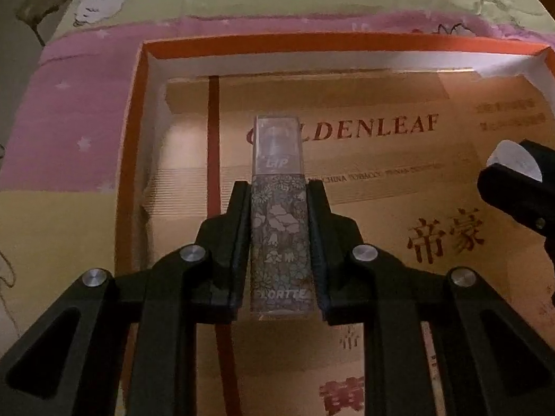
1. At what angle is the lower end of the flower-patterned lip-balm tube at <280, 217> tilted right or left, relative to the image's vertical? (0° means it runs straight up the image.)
Right by 1 degree.
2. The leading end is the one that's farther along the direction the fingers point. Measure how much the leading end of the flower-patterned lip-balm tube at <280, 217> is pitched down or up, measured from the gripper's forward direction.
Up by 40 degrees.
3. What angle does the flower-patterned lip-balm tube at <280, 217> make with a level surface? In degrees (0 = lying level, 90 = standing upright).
1 degree.
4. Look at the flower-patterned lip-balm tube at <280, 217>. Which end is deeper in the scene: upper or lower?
Upper.
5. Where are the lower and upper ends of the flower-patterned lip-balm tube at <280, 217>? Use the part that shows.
<282, 317> and <277, 115>
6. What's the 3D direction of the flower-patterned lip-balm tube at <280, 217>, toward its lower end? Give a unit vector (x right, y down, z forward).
x=0.02, y=0.96, z=-0.29
